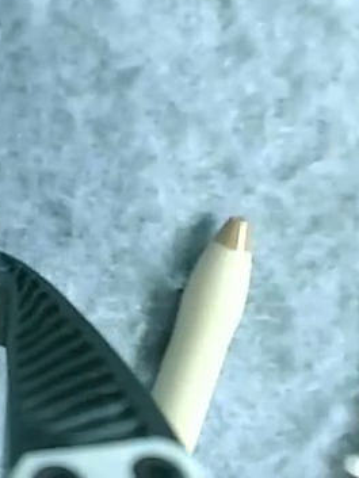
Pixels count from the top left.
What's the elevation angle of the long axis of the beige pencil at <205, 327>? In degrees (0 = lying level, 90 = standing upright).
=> 0 deg
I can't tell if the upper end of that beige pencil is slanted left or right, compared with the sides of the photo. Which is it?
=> Right
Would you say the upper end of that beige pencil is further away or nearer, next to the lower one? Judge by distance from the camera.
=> Nearer
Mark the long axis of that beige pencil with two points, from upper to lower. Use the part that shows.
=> <243, 218> and <165, 440>
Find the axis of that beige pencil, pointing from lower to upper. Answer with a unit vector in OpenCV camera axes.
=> x=0.30, y=-0.91, z=-0.29
